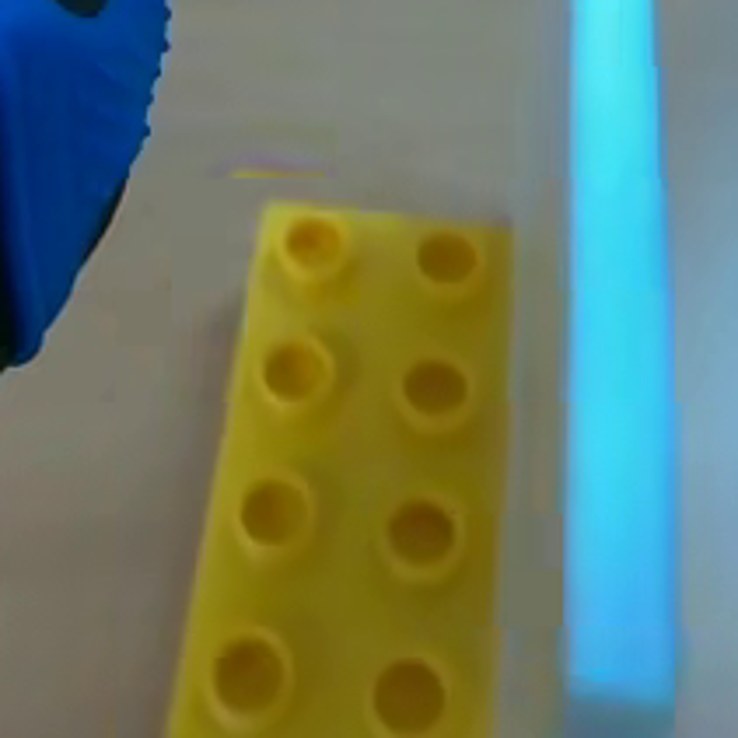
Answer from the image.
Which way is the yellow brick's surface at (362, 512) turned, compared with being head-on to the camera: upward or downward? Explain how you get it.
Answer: Normal (right, down, forward): x=0.00, y=-0.37, z=-0.93
Result: upward
